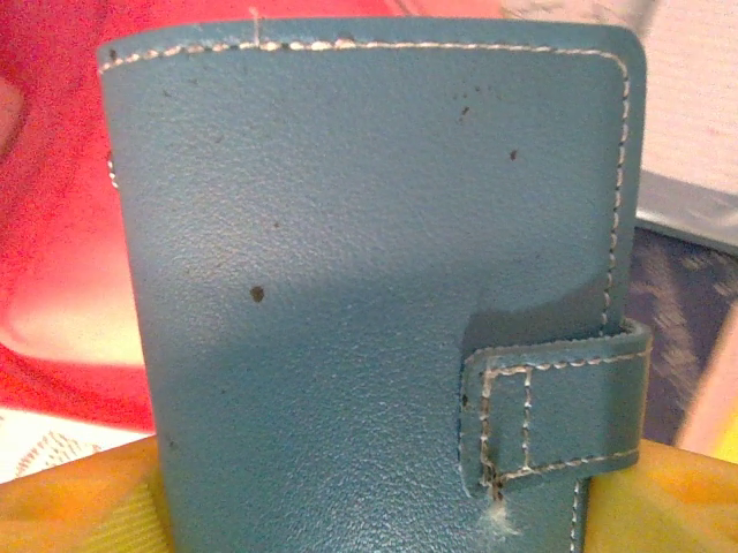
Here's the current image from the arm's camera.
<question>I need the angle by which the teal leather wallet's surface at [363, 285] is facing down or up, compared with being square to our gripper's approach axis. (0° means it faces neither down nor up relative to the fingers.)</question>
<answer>15 degrees up.</answer>
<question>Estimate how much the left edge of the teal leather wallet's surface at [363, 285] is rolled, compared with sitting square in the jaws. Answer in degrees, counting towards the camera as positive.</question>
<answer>4</answer>
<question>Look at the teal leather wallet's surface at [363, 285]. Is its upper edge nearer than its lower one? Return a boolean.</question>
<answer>True</answer>
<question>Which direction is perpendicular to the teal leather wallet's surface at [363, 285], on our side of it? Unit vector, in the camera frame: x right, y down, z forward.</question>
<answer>(0.06, 0.17, -0.98)</answer>
